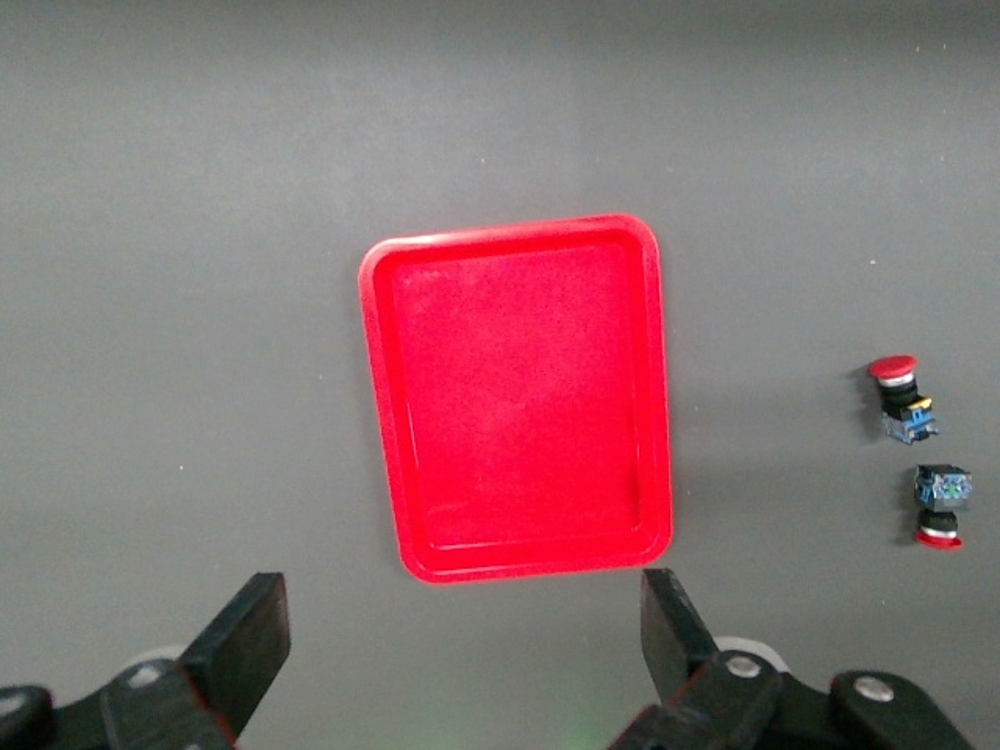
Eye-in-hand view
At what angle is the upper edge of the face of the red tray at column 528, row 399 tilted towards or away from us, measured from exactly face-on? towards by 14 deg
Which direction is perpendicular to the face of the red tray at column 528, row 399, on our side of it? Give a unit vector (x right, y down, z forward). [-0.01, 0.20, -0.98]
